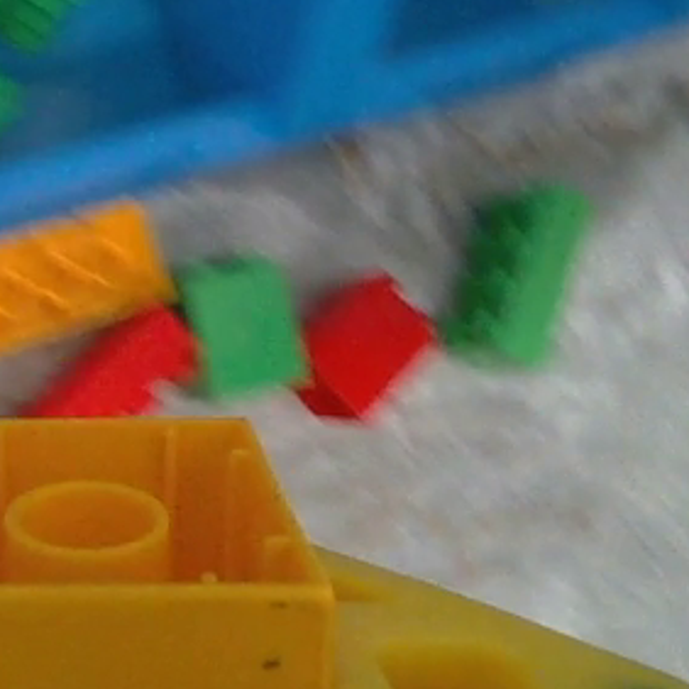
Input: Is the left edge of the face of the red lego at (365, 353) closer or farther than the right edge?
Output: Closer
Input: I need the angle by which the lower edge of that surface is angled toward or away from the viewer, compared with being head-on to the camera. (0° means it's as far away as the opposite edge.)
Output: Toward the viewer by 4°
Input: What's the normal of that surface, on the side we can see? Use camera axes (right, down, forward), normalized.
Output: x=0.47, y=-0.06, z=-0.88
